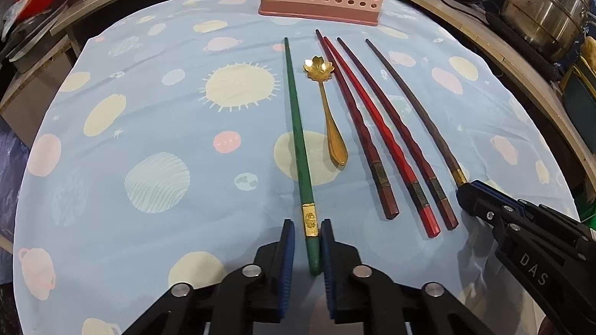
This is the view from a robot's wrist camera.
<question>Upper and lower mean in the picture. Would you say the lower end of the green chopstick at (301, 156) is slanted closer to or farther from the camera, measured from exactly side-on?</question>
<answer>closer</answer>
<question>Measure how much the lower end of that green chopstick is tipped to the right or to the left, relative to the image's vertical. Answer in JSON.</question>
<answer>{"direction": "right", "degrees": 7}</answer>
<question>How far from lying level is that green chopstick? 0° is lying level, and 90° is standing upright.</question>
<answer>1 degree</answer>
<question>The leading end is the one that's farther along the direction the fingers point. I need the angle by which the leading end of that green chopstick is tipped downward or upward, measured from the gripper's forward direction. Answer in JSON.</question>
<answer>{"direction": "up", "degrees": 41}</answer>
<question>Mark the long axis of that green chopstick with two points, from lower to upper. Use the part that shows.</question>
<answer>(316, 275) and (286, 37)</answer>
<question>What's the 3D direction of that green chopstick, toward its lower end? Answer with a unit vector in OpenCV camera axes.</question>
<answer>[0.10, 0.84, -0.54]</answer>
